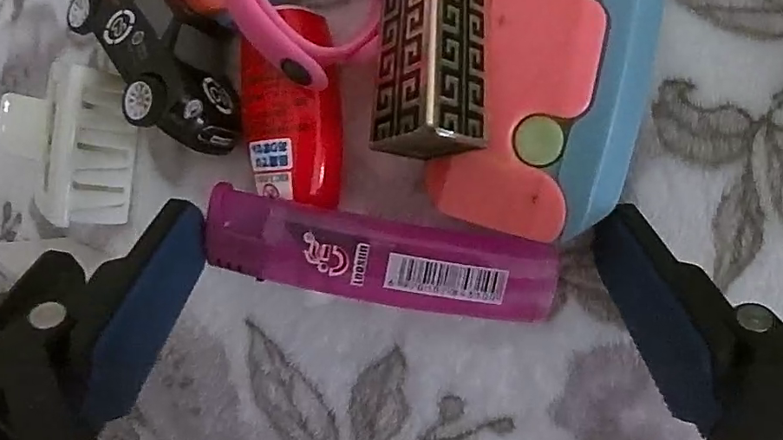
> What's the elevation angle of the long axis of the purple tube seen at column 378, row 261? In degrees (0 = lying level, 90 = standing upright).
18°.
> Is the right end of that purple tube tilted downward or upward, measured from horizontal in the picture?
Down.
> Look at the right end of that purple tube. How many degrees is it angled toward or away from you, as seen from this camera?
Toward by 1°.
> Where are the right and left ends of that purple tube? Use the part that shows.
column 556, row 287 and column 204, row 220
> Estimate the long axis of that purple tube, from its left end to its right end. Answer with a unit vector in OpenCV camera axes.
x=0.98, y=0.19, z=-0.01
